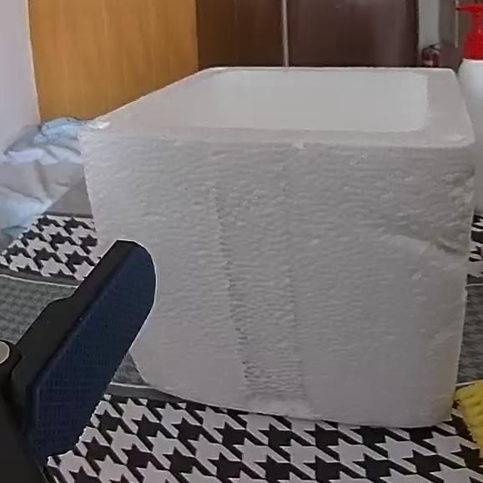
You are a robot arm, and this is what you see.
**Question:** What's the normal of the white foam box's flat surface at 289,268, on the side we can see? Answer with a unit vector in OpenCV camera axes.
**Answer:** (-0.31, 0.48, -0.82)

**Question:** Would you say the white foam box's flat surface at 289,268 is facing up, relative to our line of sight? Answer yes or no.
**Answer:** No.

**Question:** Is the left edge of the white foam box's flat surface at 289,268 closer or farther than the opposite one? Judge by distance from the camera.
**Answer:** Farther.

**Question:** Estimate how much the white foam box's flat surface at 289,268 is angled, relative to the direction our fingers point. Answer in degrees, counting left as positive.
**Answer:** 6

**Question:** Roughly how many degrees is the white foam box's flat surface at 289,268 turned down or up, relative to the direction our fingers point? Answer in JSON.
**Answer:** {"direction": "up", "degrees": 3}

